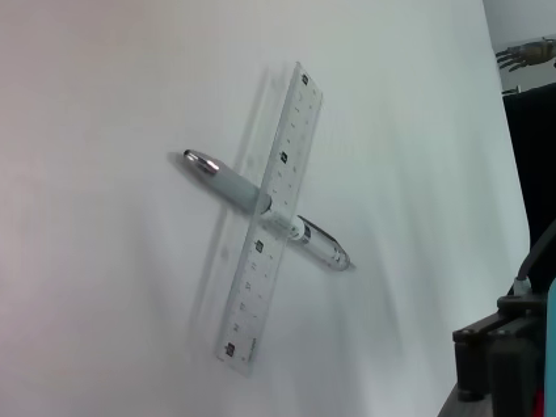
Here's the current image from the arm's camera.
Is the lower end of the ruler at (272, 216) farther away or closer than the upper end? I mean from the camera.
Closer

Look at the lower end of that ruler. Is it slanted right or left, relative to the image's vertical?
Left

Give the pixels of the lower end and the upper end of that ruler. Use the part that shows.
(229, 371) and (312, 68)

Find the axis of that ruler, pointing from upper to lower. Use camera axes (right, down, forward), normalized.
[-0.22, 0.85, -0.48]

